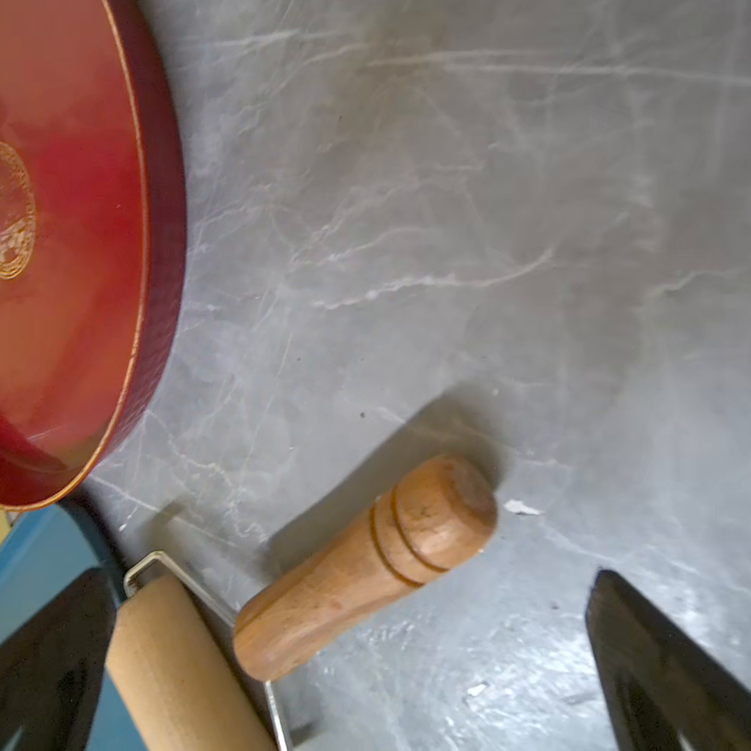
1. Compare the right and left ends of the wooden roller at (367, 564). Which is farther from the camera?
left
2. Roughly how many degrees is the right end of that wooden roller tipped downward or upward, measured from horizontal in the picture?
36° up
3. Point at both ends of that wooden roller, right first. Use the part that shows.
(485, 479) and (237, 659)
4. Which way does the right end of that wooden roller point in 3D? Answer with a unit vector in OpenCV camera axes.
(0.65, -0.59, -0.47)
